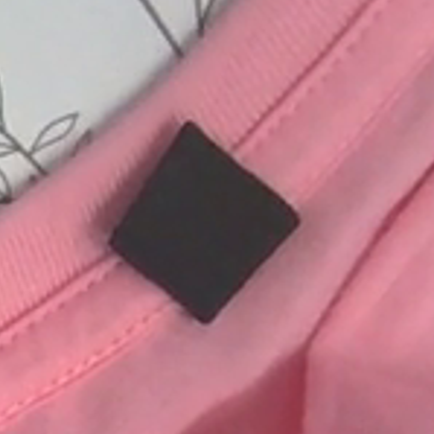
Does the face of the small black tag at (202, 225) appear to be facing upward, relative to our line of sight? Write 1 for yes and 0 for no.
0
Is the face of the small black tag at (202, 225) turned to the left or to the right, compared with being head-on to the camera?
right
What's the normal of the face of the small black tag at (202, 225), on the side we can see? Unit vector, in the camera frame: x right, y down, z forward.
[0.50, 0.19, -0.84]
